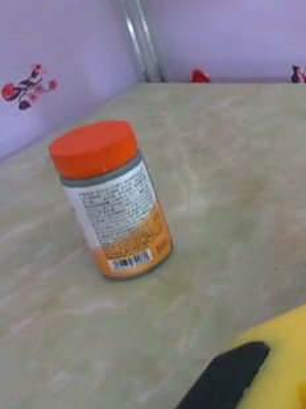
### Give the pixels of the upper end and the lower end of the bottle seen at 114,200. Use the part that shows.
88,125 and 141,274

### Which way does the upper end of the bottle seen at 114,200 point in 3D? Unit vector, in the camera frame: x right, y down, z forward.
[-0.28, -0.85, -0.45]

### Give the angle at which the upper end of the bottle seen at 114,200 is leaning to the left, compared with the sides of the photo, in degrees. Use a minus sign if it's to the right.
20

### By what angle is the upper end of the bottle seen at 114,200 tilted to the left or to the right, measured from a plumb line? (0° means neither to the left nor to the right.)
to the right by 1 deg

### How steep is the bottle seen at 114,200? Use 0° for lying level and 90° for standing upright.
87 deg

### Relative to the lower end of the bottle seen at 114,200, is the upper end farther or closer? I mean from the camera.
closer

